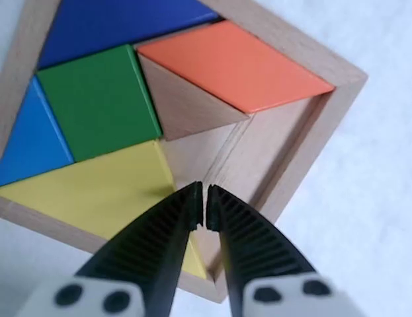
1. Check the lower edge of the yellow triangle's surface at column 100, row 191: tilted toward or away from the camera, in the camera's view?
Away.
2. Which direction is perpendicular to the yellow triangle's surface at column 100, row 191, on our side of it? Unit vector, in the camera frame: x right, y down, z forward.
[0.04, 0.29, -0.96]
